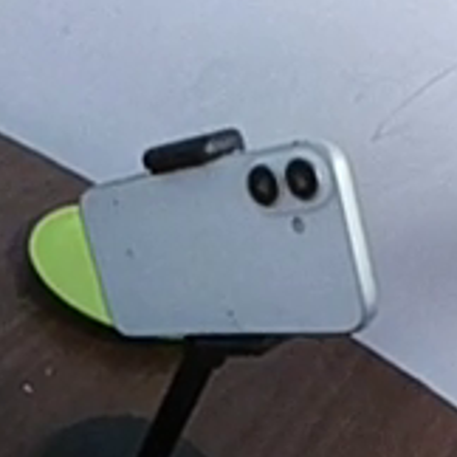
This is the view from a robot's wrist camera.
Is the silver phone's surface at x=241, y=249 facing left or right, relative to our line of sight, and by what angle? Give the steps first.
Normal (right, down, forward): [-0.66, 0.26, -0.70]
Result: Left by 43 degrees.
